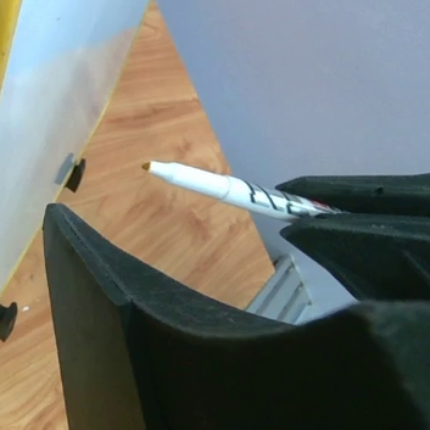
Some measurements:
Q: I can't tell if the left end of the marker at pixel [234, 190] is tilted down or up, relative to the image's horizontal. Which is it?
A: Up
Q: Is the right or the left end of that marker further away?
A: Right
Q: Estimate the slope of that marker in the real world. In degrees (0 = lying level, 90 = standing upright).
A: 27°
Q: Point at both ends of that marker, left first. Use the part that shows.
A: [143, 164] and [339, 221]
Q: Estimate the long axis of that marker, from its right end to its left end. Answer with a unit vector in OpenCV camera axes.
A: [-0.82, -0.23, -0.53]
